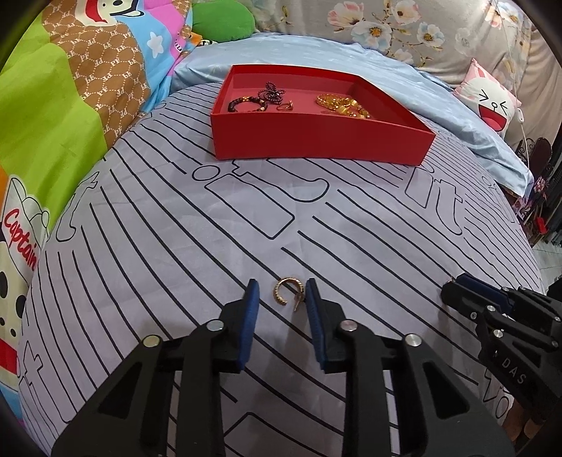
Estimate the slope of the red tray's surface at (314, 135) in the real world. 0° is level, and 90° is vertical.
88 degrees
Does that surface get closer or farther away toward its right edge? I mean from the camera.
farther away
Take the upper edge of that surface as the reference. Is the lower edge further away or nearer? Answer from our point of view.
further away
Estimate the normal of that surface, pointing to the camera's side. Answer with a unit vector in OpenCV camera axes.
x=0.12, y=0.83, z=-0.55
